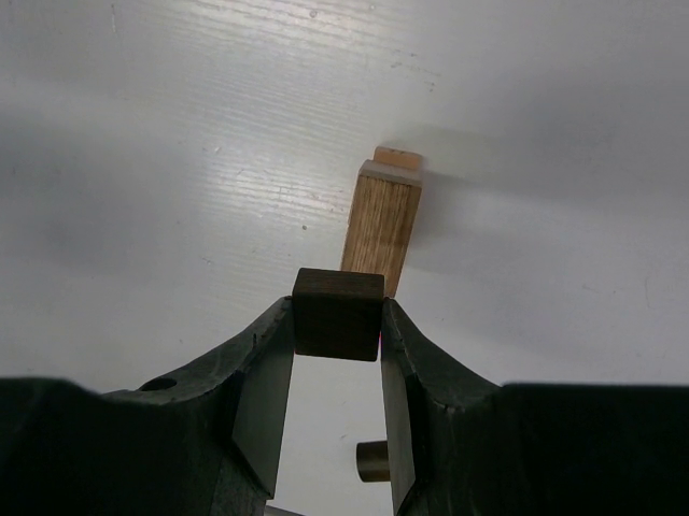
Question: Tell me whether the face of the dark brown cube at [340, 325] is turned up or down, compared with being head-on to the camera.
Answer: Down

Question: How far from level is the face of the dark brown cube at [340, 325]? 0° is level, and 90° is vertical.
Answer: 9 degrees

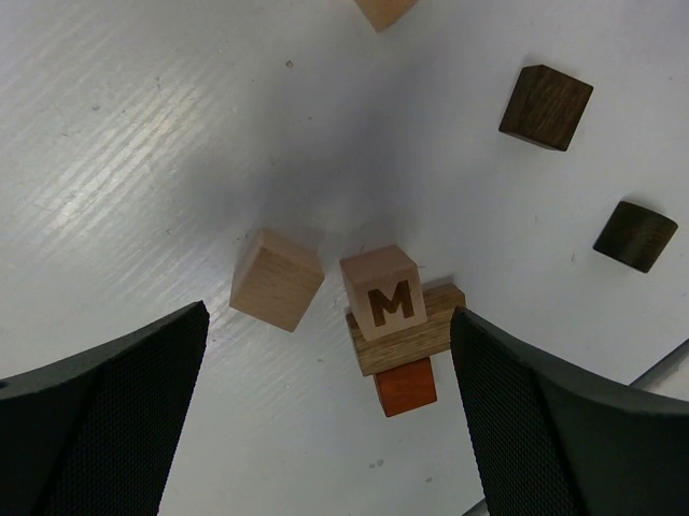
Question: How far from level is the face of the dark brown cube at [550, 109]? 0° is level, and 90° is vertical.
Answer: 1 degree

